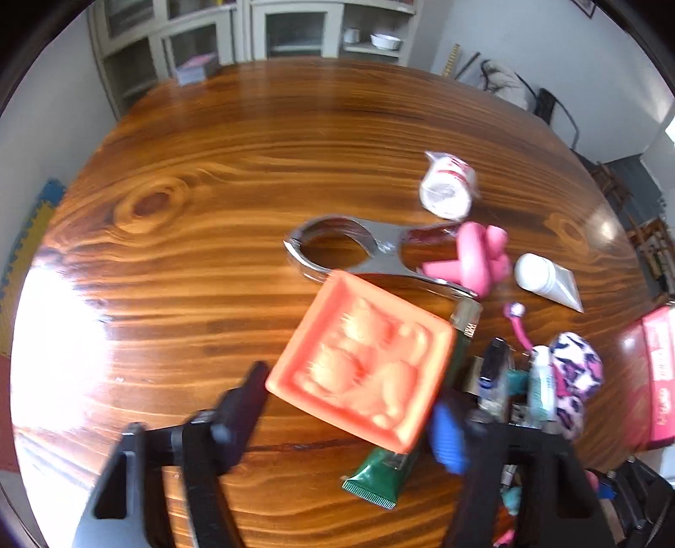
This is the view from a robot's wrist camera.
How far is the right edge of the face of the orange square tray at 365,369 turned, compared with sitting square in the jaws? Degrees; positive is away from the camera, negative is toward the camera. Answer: 6
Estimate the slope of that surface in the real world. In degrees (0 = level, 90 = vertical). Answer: 1 degree.
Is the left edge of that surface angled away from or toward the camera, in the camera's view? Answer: Toward.
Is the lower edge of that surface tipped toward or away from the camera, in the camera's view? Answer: Toward.
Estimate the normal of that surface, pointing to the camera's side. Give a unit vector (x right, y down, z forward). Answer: x=0.10, y=-0.48, z=-0.87
